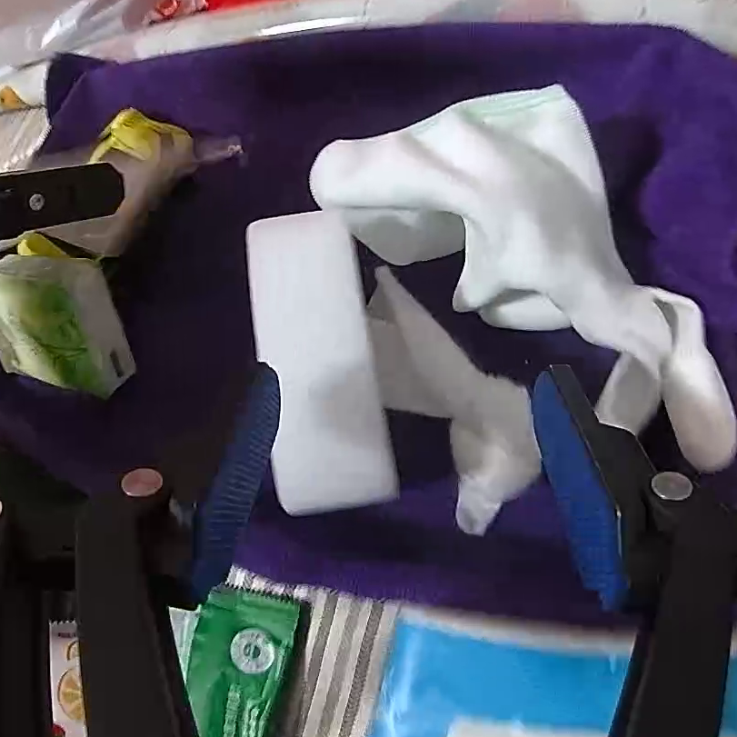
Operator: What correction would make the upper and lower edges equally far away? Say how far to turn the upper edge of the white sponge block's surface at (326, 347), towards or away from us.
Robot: turn it 10 degrees towards us
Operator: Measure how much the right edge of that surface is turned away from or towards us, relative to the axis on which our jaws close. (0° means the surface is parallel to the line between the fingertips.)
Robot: 8 degrees away
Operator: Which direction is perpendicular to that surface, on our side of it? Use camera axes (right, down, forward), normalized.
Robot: x=0.08, y=-0.14, z=-0.99
